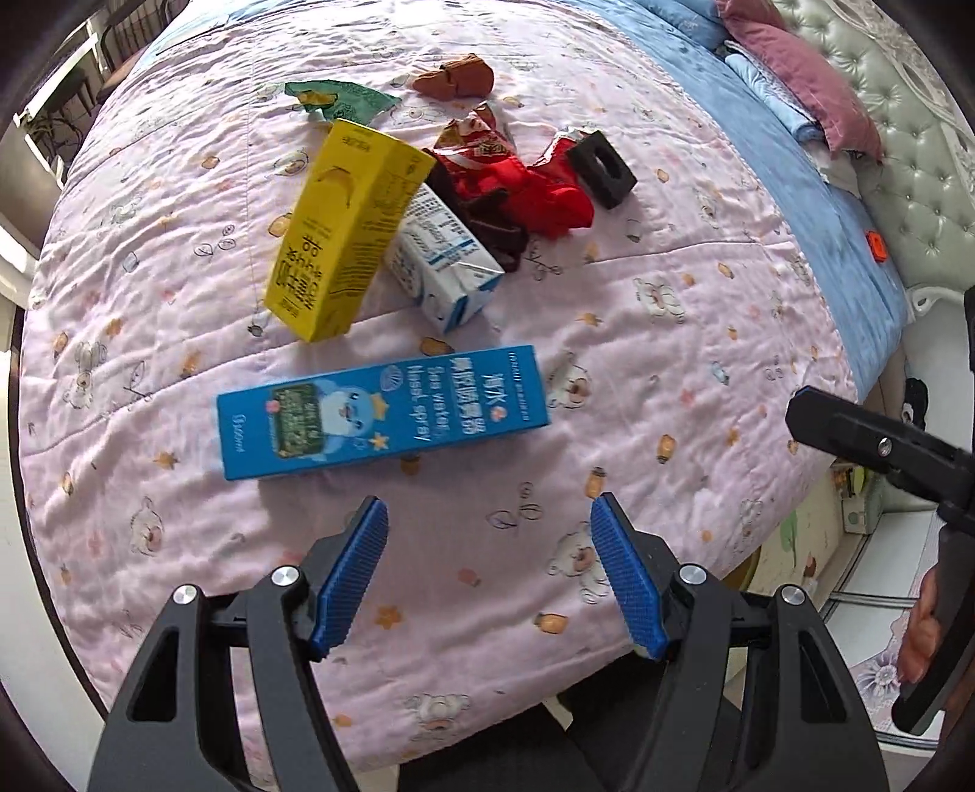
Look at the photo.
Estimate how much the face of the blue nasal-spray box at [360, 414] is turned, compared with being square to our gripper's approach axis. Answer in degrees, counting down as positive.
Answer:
-25
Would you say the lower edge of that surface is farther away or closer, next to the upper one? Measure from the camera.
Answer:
Closer
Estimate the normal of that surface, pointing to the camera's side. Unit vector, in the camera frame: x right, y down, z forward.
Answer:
(0.25, -0.19, -0.95)
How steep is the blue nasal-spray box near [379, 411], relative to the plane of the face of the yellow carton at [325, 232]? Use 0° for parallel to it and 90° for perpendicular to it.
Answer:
39 deg
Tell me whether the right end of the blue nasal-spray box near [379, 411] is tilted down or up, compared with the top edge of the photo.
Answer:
Up
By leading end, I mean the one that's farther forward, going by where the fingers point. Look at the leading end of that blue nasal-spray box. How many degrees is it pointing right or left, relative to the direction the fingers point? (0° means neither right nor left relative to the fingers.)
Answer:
Right by 71 deg
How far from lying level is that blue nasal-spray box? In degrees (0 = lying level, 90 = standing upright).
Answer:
1 deg
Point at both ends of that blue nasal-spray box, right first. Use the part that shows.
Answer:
[544, 378] and [218, 446]
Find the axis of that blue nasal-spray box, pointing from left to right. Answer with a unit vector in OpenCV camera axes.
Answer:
(0.94, -0.19, 0.29)
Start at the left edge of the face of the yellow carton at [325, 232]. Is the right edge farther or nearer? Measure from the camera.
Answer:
Nearer
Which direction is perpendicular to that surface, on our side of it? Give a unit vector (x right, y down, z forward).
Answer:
(-0.33, 0.31, -0.89)
